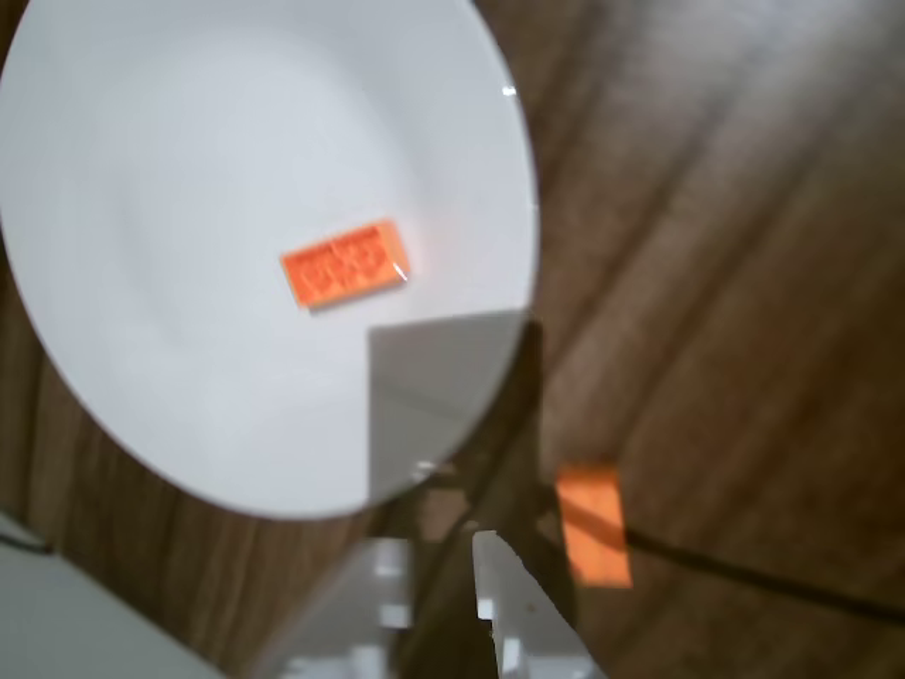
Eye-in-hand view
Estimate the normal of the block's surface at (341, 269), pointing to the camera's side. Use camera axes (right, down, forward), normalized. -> [-0.23, 0.17, -0.96]
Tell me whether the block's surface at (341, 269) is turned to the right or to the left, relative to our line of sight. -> Left.
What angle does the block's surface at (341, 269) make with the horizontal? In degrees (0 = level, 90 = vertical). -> 5 degrees.
